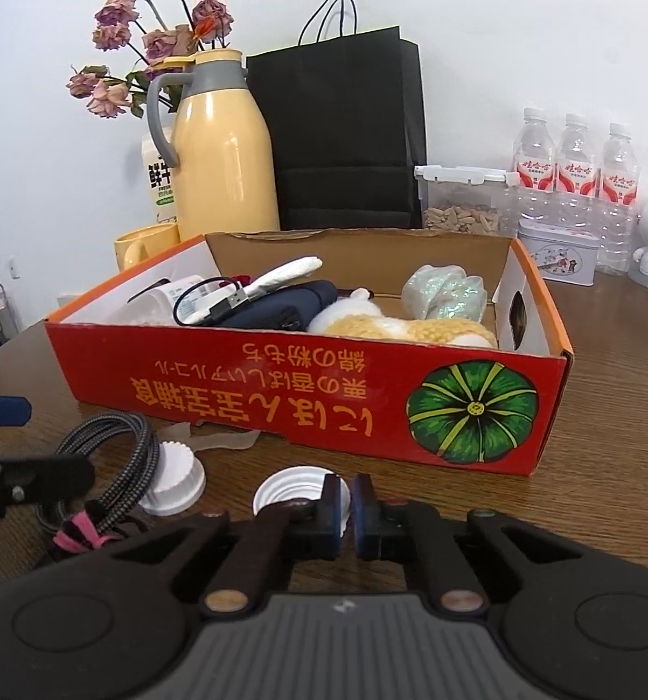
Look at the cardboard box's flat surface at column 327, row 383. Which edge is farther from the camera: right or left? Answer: left
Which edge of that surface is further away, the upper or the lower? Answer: lower
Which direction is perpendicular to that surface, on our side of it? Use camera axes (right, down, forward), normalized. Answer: [-0.31, 0.51, -0.80]
